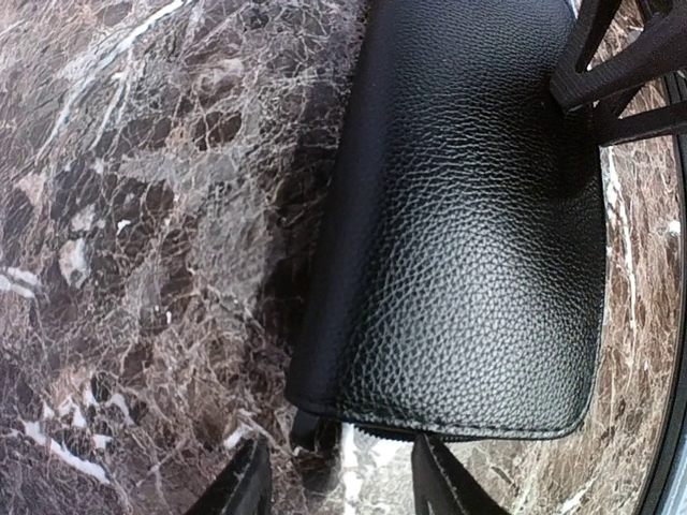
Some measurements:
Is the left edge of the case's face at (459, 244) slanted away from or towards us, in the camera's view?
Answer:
towards us
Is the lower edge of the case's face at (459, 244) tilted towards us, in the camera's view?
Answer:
yes
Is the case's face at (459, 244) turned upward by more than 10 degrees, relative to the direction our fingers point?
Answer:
yes
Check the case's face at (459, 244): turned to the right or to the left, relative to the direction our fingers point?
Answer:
to the right
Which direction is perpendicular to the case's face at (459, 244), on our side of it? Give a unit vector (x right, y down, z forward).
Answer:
[0.14, -0.19, -0.97]
